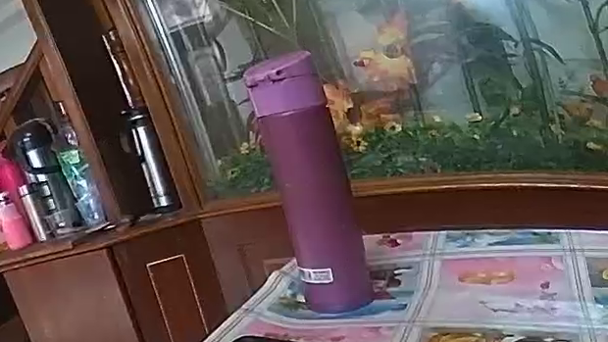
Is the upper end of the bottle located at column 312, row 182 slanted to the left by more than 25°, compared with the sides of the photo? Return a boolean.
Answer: False
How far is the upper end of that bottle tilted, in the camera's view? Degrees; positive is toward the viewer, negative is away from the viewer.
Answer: 7
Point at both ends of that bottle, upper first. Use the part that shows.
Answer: column 275, row 55 and column 339, row 312
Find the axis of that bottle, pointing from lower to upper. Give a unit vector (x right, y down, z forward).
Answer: (-0.20, -0.98, -0.09)
